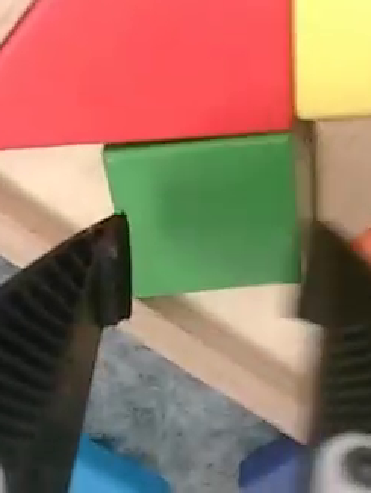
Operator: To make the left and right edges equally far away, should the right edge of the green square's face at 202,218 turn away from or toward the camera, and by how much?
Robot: 0°
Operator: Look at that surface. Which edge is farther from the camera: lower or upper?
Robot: the lower edge
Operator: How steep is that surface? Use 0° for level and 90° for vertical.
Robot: 2°
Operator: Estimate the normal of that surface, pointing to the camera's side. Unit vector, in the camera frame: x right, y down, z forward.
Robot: x=-0.03, y=0.59, z=-0.81
